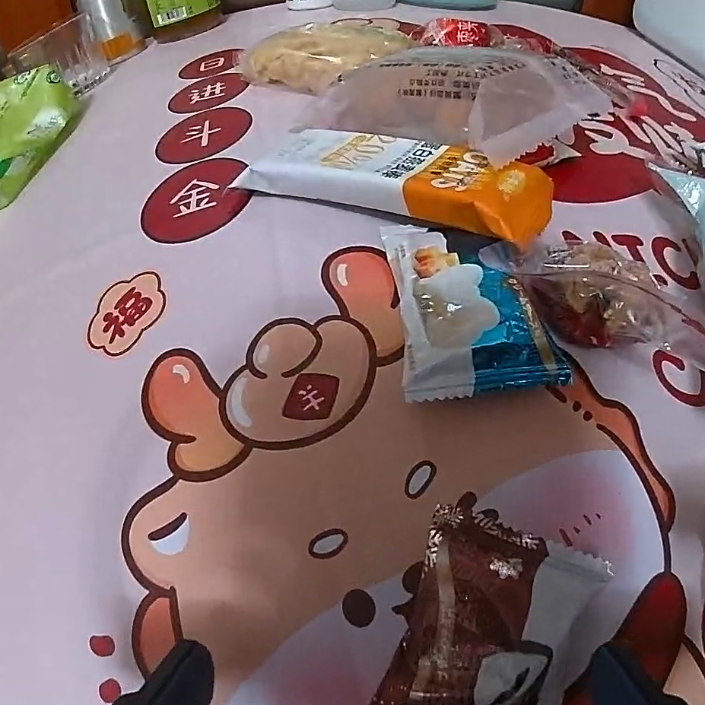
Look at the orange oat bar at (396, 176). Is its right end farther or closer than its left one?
closer
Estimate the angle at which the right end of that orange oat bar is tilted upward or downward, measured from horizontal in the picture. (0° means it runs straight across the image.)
down by 10 degrees
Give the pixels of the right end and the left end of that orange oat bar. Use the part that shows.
(550, 216) and (238, 161)
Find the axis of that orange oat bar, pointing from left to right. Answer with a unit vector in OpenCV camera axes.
x=0.84, y=0.32, z=-0.44
